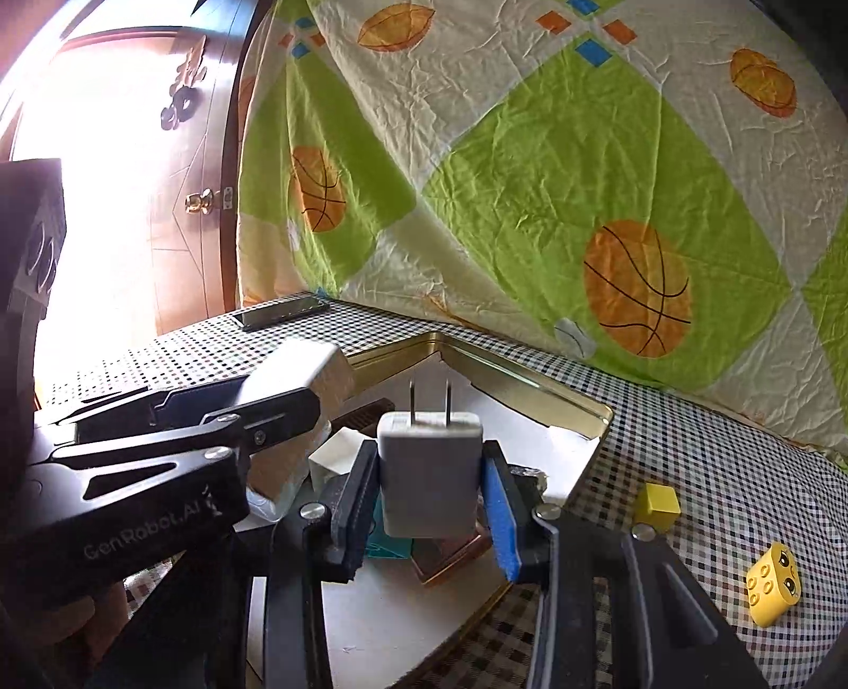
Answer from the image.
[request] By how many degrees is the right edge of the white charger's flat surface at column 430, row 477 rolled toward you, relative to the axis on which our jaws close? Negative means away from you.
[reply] 0
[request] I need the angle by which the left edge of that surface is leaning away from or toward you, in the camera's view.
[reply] Toward me by 1 deg
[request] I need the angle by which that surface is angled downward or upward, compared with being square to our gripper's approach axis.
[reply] Upward by 14 deg
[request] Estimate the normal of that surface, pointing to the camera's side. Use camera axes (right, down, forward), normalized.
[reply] [-0.01, -0.05, -1.00]
